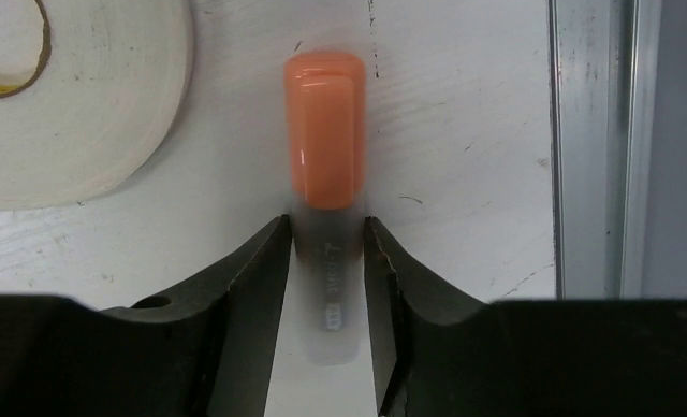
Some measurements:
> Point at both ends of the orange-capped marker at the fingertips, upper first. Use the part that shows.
(324, 52) and (331, 363)
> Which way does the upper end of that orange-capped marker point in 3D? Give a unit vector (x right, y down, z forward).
[0.00, -0.82, -0.57]
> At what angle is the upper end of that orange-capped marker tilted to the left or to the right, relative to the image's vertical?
1° left
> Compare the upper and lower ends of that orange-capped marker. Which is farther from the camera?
Lower
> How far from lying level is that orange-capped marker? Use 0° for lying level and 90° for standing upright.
5°
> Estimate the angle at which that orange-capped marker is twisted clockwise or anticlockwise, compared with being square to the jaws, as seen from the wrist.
0°
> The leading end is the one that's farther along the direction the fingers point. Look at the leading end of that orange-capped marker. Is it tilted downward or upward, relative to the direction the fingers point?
Up
